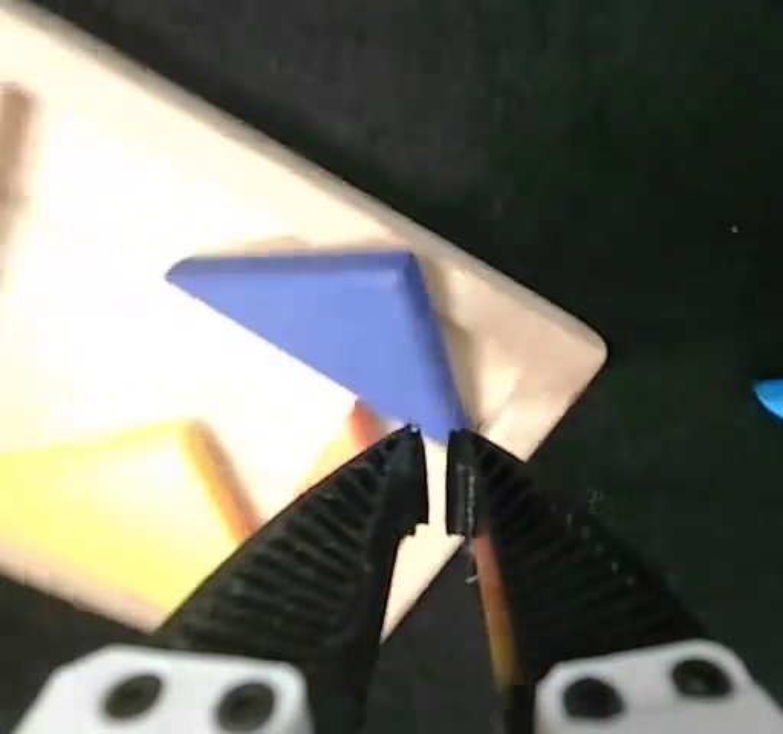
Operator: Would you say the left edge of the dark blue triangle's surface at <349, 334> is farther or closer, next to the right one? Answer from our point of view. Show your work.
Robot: Normal (right, down, forward): [-0.30, 0.65, -0.70]
Result: Farther
